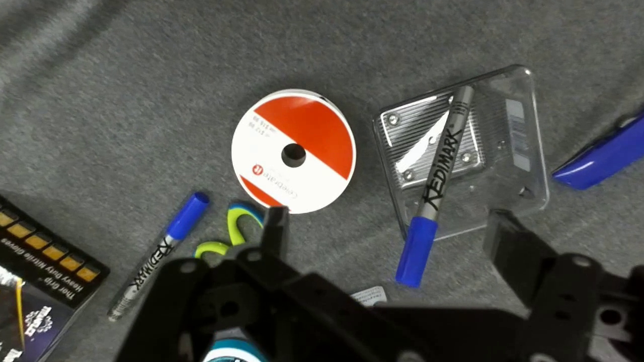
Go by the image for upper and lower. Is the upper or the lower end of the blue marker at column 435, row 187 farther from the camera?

Upper

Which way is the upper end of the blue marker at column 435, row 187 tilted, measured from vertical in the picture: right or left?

Right

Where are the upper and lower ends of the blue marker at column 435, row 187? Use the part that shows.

column 468, row 86 and column 404, row 284

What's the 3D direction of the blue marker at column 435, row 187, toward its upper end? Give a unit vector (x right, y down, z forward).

[0.38, -0.87, 0.32]

